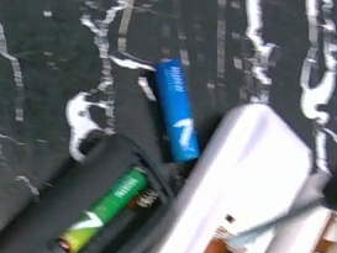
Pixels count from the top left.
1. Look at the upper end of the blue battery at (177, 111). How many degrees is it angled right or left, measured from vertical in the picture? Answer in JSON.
{"direction": "left", "degrees": 12}
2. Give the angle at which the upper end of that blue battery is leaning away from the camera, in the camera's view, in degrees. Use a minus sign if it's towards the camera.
10
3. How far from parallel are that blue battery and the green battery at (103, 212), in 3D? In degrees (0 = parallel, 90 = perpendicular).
62 degrees
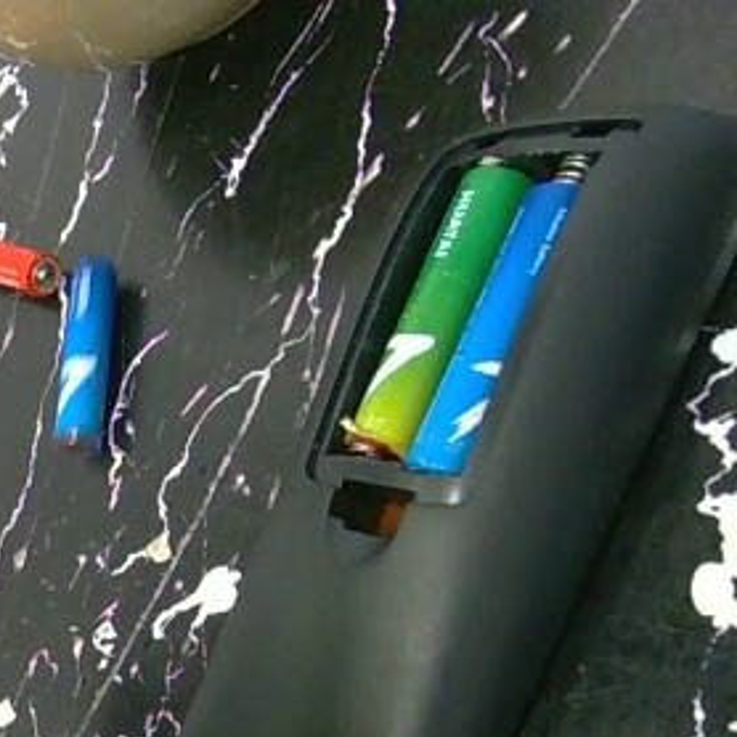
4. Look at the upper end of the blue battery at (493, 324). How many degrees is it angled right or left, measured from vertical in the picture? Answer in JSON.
{"direction": "right", "degrees": 23}
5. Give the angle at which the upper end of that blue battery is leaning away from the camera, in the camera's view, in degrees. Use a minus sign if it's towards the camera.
23
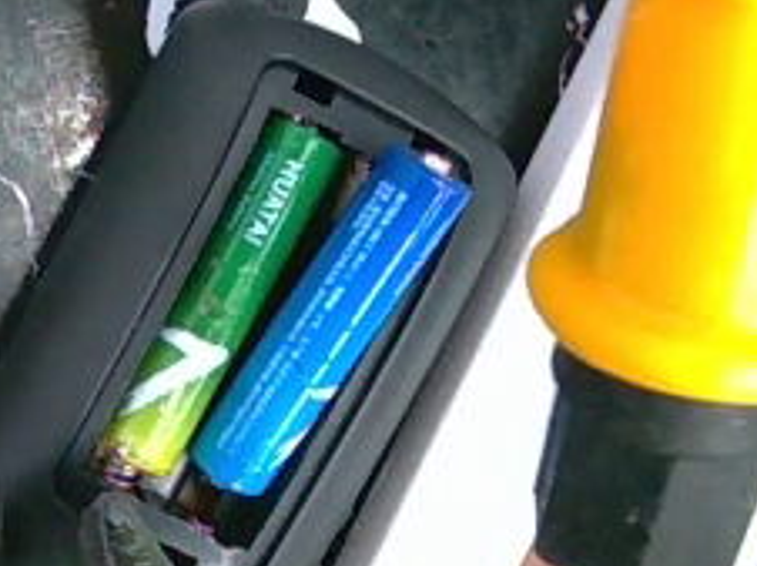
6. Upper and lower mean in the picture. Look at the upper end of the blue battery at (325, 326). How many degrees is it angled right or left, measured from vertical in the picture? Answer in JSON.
{"direction": "right", "degrees": 34}
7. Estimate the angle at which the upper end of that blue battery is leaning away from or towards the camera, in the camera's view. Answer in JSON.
{"direction": "towards", "degrees": 3}
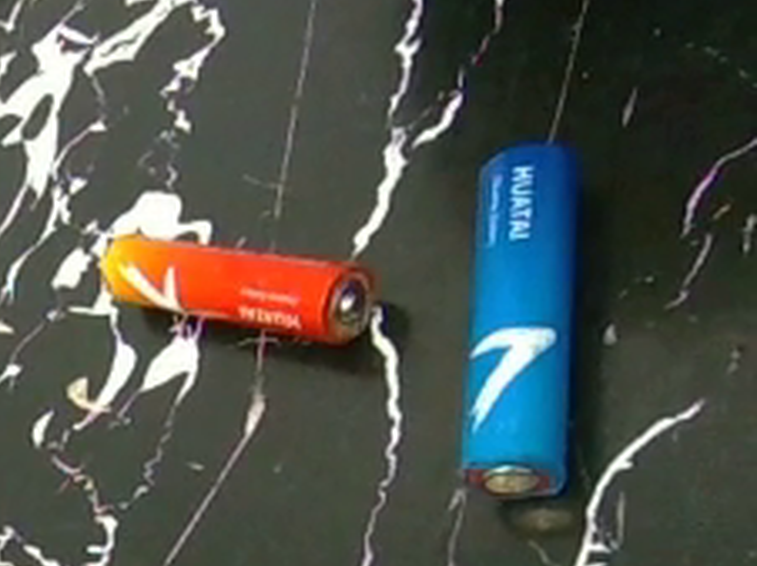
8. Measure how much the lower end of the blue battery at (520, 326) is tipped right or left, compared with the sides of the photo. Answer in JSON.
{"direction": "left", "degrees": 4}
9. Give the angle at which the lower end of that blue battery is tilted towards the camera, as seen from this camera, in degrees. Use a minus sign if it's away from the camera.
33
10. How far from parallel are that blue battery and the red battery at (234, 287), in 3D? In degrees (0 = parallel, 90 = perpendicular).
63 degrees
